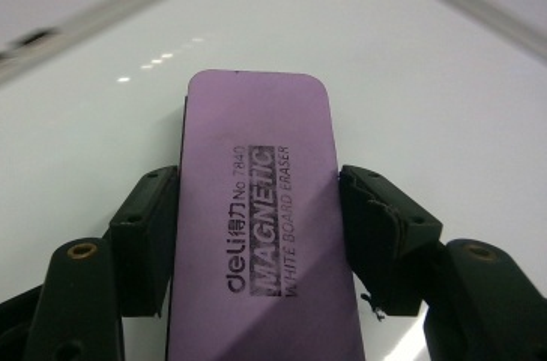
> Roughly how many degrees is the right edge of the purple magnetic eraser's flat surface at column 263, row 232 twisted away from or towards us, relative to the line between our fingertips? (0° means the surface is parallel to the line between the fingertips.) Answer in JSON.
{"direction": "away", "degrees": 2}
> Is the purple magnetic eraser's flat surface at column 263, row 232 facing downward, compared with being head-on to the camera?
no
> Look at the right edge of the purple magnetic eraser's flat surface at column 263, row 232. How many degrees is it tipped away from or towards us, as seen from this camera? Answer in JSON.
{"direction": "away", "degrees": 8}
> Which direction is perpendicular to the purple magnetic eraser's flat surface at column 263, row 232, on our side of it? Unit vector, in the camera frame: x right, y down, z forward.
[0.16, -0.42, -0.89]
